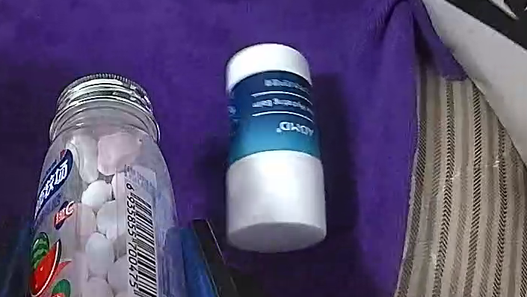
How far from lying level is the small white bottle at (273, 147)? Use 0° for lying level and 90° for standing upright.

0 degrees

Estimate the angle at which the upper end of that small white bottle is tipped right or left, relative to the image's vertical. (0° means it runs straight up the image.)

3 degrees left

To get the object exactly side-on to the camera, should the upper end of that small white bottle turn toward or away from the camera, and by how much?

Turn it 28 degrees toward the camera

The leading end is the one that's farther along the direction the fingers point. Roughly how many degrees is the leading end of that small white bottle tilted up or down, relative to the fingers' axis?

45 degrees up

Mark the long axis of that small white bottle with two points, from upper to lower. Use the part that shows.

(264, 43) and (277, 251)

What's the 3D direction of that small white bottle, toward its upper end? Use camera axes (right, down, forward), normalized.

[-0.05, -0.89, 0.45]

